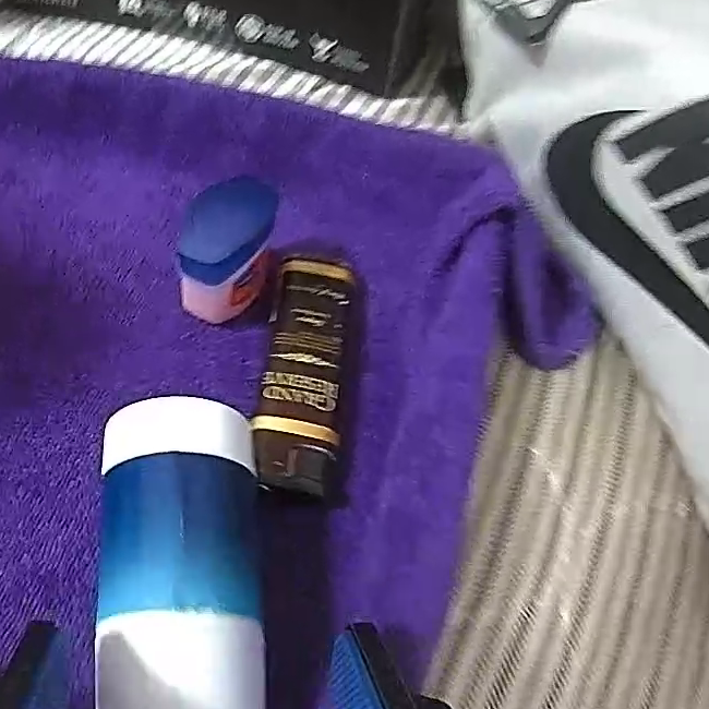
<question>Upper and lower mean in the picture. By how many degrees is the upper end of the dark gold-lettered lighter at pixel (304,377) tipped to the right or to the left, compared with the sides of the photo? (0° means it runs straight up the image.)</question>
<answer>7 deg right</answer>
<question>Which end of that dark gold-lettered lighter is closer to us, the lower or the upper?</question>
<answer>lower</answer>
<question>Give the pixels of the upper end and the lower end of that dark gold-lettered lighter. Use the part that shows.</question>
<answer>(317,256) and (288,498)</answer>
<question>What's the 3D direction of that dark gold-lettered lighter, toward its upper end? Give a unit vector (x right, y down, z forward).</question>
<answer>(0.06, -0.81, 0.58)</answer>
